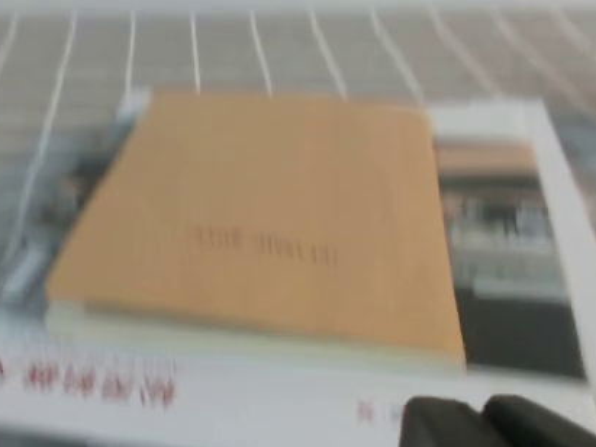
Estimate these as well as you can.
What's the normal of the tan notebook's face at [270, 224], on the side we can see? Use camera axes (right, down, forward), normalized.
[0.11, -0.86, -0.51]
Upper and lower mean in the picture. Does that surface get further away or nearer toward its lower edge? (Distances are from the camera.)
nearer
